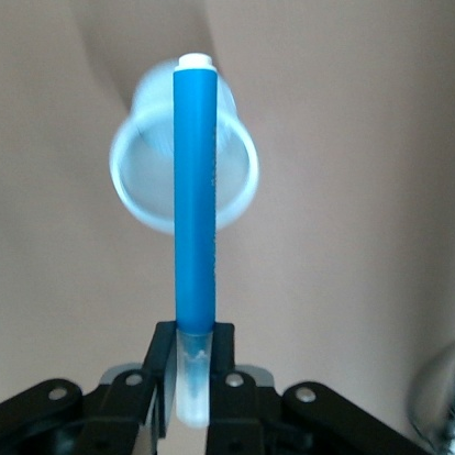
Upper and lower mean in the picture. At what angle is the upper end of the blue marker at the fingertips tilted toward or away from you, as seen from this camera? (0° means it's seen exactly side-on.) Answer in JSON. {"direction": "toward", "degrees": 17}
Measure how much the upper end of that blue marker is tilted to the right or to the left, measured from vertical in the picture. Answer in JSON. {"direction": "none", "degrees": 0}
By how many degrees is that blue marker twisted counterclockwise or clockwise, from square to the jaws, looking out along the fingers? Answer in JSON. {"direction": "CW", "degrees": 2}
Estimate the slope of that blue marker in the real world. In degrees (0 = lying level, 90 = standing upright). 23 degrees
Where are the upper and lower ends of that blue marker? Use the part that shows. 196,54 and 194,427
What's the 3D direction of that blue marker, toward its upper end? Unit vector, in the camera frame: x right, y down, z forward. x=0.02, y=-0.97, z=-0.24
